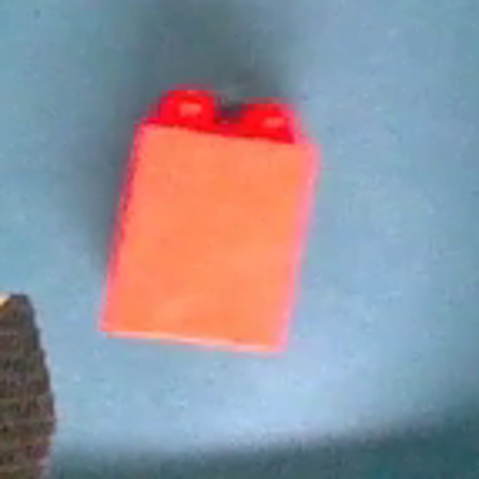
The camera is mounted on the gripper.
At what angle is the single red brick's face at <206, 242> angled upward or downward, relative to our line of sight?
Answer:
12° downward
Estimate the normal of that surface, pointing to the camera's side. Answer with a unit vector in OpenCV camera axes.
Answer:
(0.01, 0.20, -0.98)
